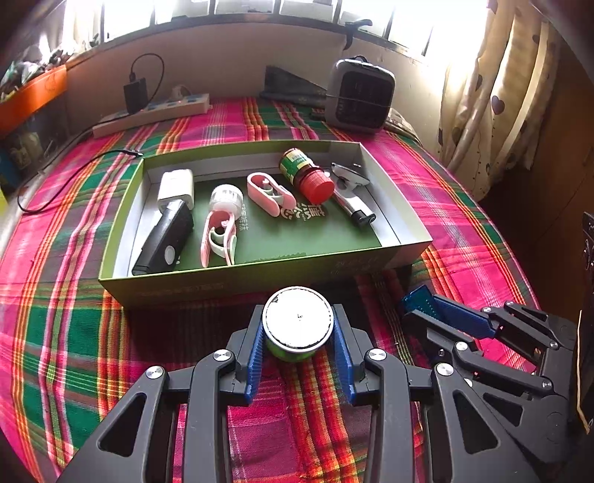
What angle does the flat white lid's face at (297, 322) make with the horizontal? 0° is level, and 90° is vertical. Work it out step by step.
Normal (right, down, forward): [0.10, -0.63, -0.77]
Up: [0.14, -0.64, -0.76]
Result: 2°
